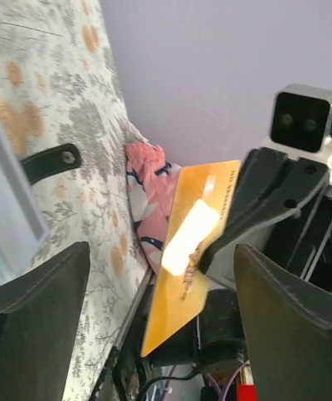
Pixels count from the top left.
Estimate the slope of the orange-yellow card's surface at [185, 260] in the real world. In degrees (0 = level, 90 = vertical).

39 degrees

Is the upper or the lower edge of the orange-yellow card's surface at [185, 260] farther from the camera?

the lower edge

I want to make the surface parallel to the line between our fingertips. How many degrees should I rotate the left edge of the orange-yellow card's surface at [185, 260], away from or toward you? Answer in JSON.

{"turn": "away", "degrees": 48}

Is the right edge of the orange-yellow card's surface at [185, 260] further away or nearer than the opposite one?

further away

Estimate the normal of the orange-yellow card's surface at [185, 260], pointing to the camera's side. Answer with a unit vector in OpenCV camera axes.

x=0.74, y=0.29, z=-0.61

